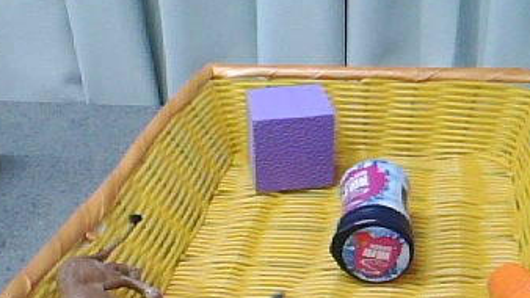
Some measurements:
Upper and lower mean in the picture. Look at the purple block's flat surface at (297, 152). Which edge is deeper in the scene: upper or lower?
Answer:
Lower.
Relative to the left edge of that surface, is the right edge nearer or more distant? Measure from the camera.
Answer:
More distant.
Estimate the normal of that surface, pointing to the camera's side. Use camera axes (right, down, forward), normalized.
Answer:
(0.13, 0.51, -0.85)
